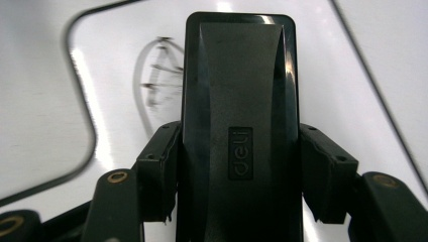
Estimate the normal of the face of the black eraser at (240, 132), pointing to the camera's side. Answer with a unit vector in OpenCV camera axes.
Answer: x=-0.01, y=-0.15, z=-0.99
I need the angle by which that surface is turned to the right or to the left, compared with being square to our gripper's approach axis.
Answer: 1° left
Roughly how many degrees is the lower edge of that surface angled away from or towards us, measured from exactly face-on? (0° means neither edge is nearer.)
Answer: 6° towards
